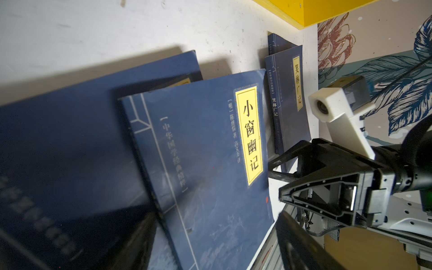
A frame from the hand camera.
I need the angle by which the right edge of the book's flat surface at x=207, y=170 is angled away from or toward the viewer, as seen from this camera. 42° away
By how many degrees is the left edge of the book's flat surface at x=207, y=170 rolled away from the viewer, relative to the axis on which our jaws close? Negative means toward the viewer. -43
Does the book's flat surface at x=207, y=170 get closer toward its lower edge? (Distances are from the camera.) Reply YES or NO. NO
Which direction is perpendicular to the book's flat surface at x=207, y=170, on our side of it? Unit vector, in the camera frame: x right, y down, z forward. (0.69, 0.09, -0.72)
